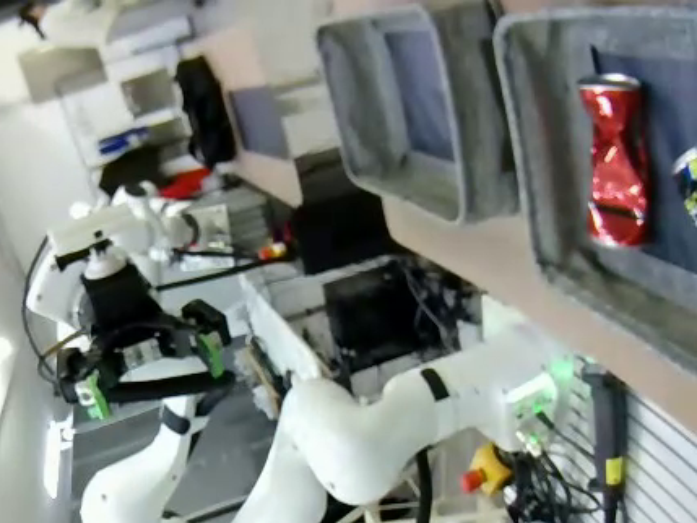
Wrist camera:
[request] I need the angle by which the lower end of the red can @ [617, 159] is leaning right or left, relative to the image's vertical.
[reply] right by 1°
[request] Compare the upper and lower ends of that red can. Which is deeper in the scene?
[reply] lower
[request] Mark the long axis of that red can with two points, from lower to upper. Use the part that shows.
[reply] [616, 246] and [612, 73]
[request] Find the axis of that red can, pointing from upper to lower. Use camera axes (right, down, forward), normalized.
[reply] x=0.13, y=0.91, z=0.40
